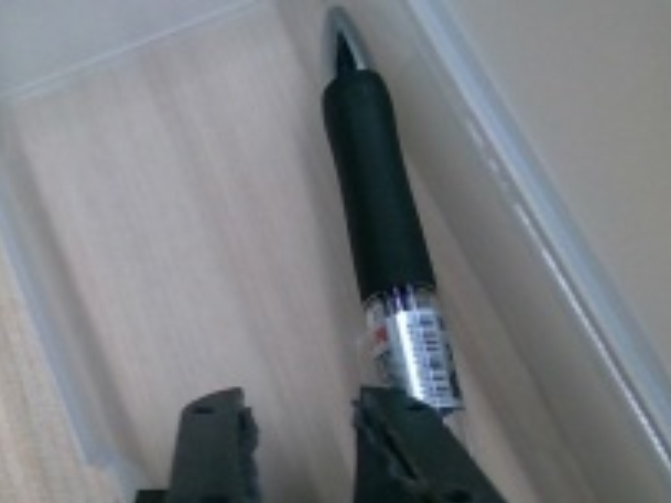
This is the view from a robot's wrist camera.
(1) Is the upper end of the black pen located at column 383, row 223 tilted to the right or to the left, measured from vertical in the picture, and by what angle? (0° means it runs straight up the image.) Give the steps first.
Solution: Ends: upper column 335, row 8; lower column 426, row 419
Result: 12 degrees left
